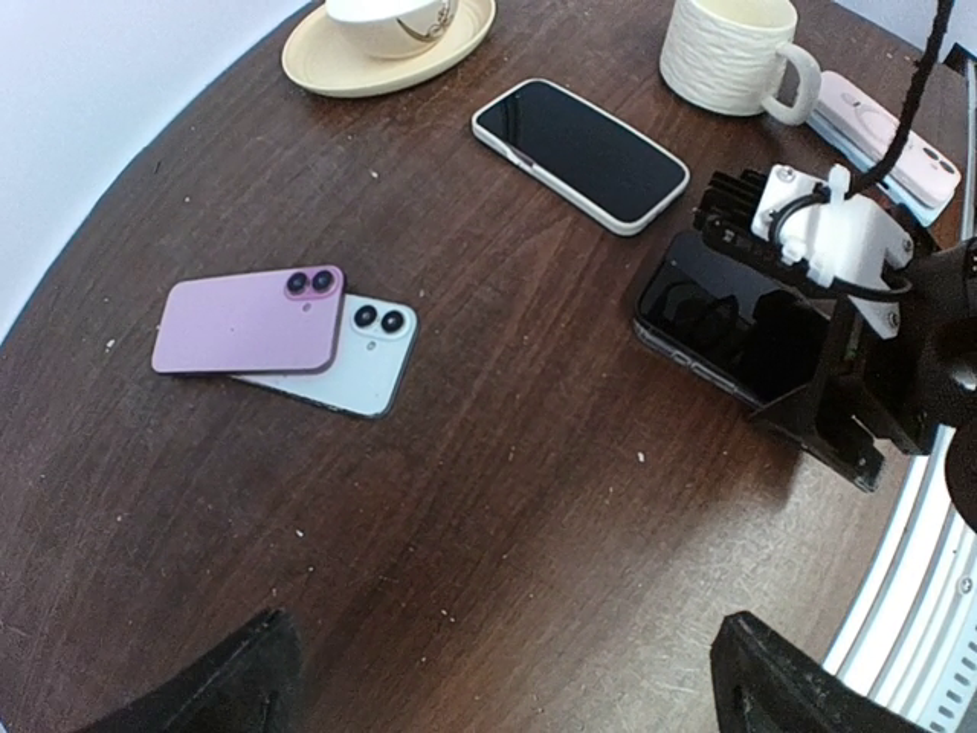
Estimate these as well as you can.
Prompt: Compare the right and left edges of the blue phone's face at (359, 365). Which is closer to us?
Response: right

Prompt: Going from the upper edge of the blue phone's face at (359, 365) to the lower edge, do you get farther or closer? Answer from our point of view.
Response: closer

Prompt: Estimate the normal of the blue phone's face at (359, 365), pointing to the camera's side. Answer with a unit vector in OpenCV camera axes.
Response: (-0.11, -0.33, -0.94)

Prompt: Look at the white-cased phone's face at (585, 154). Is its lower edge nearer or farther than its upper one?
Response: nearer

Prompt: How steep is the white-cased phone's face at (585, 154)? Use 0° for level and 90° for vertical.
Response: 1 degree

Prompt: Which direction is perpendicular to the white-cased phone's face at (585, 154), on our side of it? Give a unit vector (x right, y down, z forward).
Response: (-0.12, -0.33, -0.94)

